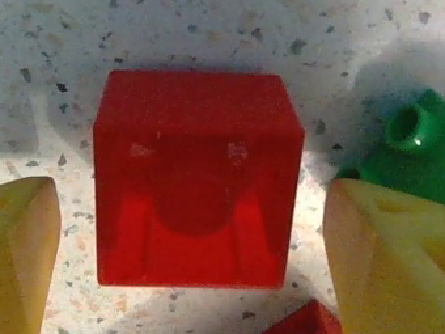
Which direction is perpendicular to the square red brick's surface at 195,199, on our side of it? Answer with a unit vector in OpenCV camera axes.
[0.07, 0.54, -0.84]

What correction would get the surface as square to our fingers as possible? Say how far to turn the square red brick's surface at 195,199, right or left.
Turn it left by 1 degree.

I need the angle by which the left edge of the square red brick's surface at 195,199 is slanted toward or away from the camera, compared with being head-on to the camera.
Toward the camera by 1 degree.

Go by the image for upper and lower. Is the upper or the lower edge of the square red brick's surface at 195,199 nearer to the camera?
The upper edge.

